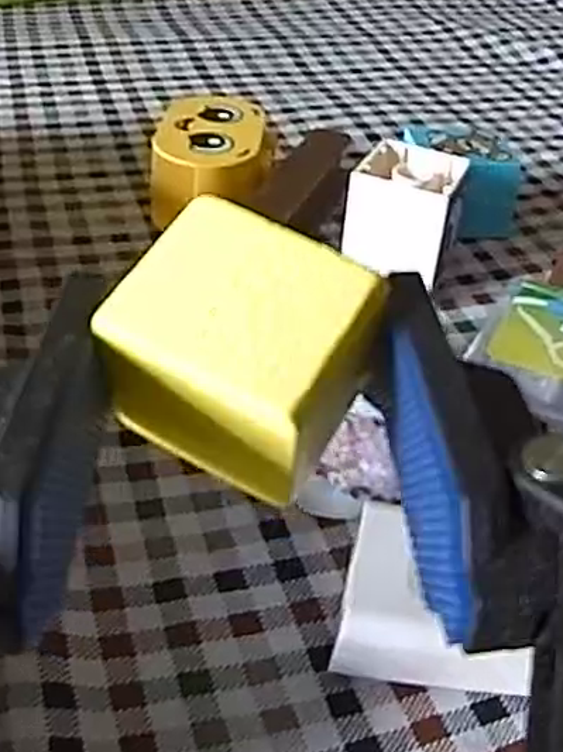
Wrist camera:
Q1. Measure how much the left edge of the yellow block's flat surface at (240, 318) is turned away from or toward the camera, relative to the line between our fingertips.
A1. away by 2°

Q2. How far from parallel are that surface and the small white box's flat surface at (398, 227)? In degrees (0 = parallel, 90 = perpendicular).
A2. 66°

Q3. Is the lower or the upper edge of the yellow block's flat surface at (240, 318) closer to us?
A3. lower

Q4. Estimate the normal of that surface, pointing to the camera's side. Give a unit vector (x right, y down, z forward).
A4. x=0.01, y=-0.45, z=-0.89

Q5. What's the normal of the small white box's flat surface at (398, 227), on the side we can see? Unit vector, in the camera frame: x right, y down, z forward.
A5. x=-0.42, y=0.54, z=-0.73

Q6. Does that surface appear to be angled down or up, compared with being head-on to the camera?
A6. down

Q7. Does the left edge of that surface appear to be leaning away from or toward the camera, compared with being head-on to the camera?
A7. away

